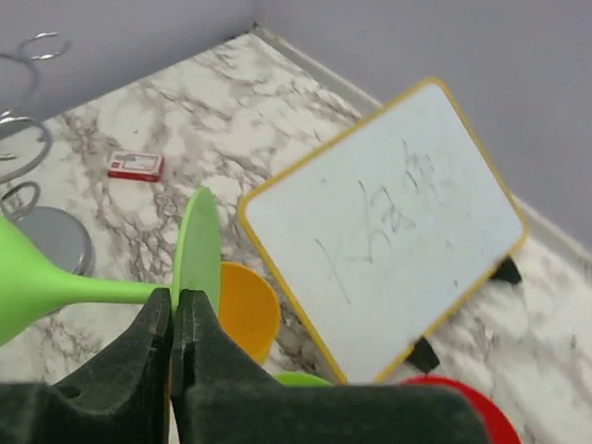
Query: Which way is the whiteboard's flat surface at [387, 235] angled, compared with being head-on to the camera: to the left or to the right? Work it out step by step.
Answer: Normal (right, down, forward): [0.50, -0.18, -0.85]
Result: right
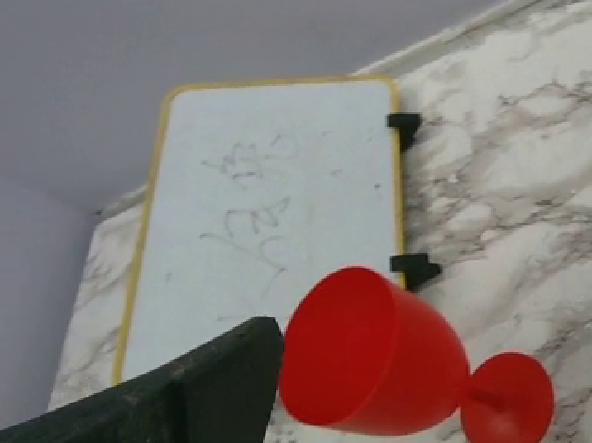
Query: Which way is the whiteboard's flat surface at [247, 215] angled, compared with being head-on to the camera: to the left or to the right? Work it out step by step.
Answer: Normal (right, down, forward): [-0.21, -0.54, -0.82]
Result: left
